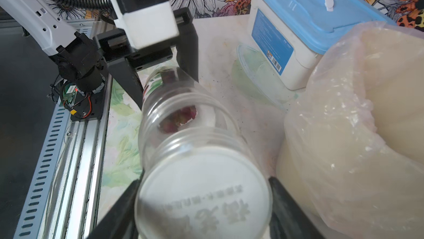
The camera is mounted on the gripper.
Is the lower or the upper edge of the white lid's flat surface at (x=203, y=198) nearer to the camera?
The upper edge.
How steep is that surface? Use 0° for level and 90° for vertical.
45 deg.
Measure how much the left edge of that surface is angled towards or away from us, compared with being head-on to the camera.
7 deg towards us.
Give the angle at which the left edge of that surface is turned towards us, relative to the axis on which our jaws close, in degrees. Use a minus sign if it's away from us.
5
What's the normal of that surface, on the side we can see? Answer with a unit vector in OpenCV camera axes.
(0.13, 0.33, -0.93)
